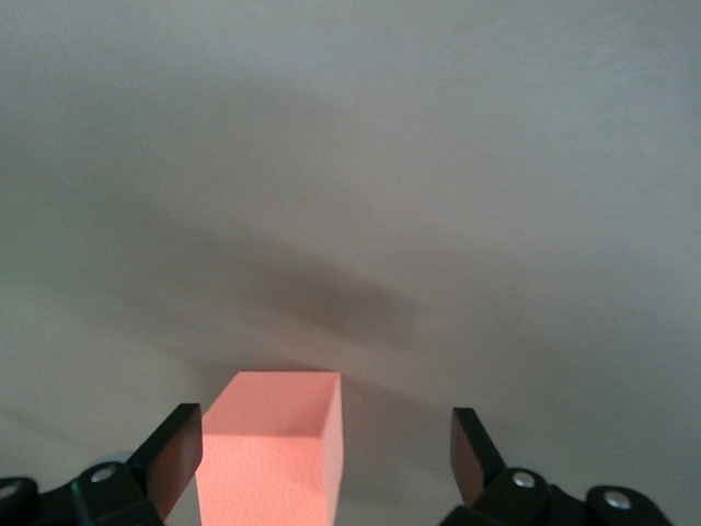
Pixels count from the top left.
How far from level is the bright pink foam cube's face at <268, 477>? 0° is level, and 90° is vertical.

8°

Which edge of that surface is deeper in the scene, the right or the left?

left

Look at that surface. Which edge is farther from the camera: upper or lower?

lower

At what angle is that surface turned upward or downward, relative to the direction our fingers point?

9° down

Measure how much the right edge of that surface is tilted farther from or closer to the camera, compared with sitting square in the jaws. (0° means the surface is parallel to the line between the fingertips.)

4° closer

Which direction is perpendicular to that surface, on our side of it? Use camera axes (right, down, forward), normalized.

(-0.07, 0.23, -0.97)

